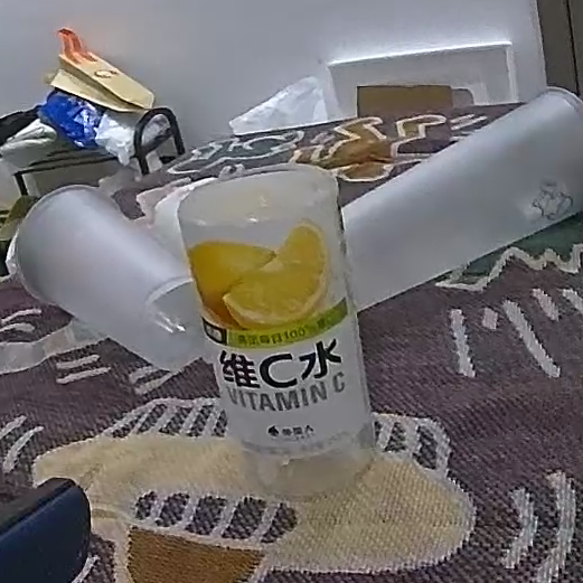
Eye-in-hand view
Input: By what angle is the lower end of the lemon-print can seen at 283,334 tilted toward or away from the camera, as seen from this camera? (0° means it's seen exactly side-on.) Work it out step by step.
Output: Ends: lower 314,494; upper 253,173
Axis, upper to lower (right, down, forward): x=0.16, y=0.90, z=0.41
Result: away from the camera by 28°
